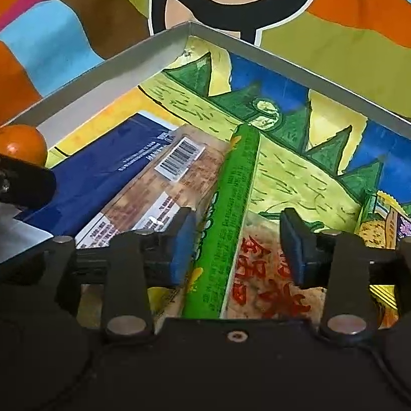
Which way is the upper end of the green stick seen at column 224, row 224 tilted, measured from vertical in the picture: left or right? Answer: right
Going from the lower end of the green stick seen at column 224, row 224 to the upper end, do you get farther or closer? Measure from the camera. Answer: farther
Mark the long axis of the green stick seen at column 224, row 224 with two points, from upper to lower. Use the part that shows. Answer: column 249, row 126 and column 198, row 321
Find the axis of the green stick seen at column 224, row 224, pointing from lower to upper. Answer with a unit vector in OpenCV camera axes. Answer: x=0.24, y=-0.74, z=0.63
